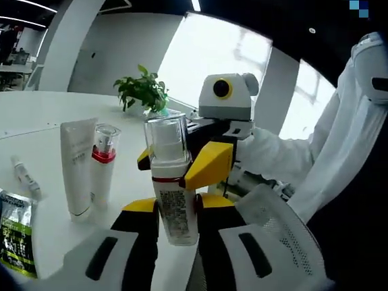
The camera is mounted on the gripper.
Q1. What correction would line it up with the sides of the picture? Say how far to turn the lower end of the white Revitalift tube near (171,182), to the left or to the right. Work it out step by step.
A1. Ends: lower (184,246); upper (161,116)
Result: turn it 10° to the left

